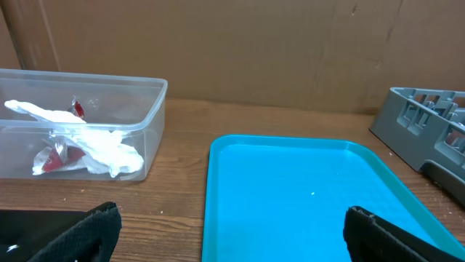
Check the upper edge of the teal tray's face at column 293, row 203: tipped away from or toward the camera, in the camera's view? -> Away from the camera.
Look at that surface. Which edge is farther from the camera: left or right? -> The right edge.
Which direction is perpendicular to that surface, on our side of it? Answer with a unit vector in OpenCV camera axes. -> x=0.08, y=-0.86, z=-0.50
